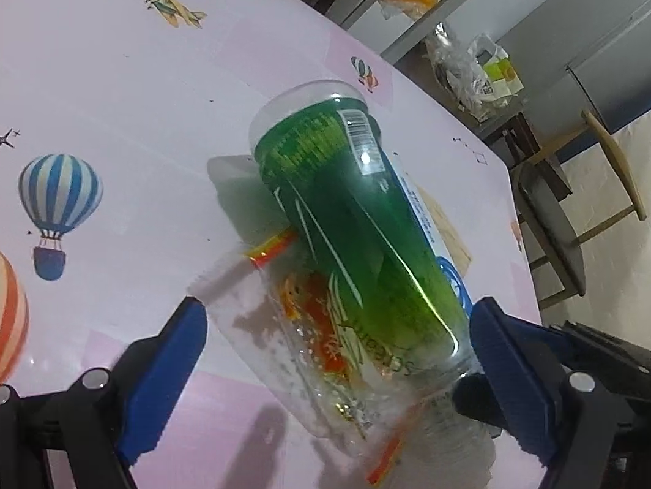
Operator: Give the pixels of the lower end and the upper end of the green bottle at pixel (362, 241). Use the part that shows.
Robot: (433, 392) and (290, 90)
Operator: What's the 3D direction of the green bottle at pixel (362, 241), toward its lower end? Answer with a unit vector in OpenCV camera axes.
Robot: [0.41, 0.90, -0.15]
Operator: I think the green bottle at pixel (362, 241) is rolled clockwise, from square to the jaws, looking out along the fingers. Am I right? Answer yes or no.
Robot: No
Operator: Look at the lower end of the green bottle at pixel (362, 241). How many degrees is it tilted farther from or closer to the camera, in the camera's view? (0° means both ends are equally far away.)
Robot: Closer to the camera by 8°
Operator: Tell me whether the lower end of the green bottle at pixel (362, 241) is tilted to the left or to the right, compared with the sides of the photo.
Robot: To the right
